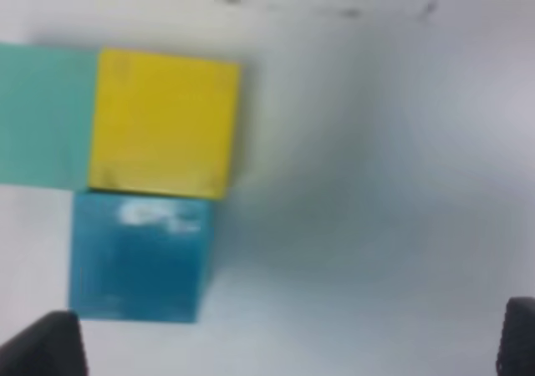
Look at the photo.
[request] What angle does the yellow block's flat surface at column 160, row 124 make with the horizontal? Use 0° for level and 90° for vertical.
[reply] 3 deg.
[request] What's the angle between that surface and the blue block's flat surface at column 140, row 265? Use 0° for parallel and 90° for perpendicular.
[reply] 2 deg.
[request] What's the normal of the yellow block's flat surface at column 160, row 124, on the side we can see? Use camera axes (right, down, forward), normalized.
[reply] x=0.07, y=0.03, z=-1.00
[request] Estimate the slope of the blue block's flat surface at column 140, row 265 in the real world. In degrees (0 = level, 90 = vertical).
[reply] 1 deg.
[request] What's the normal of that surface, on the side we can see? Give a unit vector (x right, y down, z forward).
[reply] x=0.05, y=0.05, z=-1.00
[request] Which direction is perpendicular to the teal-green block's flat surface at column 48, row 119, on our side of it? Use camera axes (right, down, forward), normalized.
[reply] x=0.03, y=0.01, z=-1.00
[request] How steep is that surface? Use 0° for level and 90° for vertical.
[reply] 3 deg.
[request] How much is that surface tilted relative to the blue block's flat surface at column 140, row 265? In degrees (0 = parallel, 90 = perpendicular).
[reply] 2 deg.
